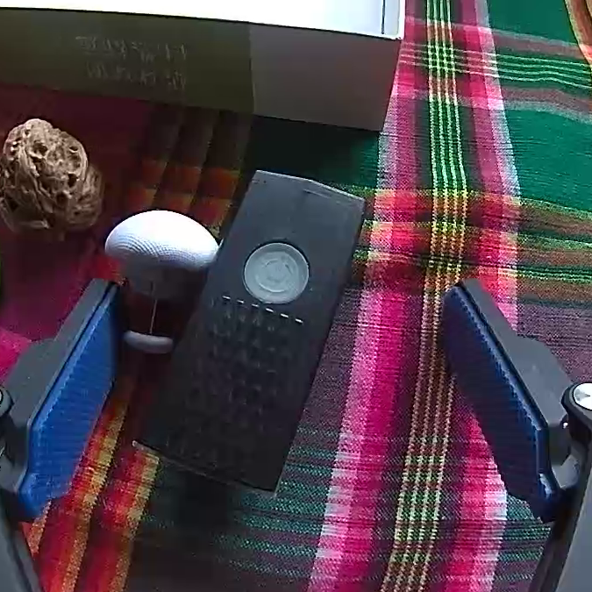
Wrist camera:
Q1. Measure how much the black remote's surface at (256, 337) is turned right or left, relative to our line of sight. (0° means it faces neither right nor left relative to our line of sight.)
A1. 4 degrees left

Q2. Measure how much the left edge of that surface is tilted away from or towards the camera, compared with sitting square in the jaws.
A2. 1 degree away

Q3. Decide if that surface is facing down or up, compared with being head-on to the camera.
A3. up

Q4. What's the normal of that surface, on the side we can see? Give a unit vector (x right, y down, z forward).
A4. [0.00, -0.36, -0.93]

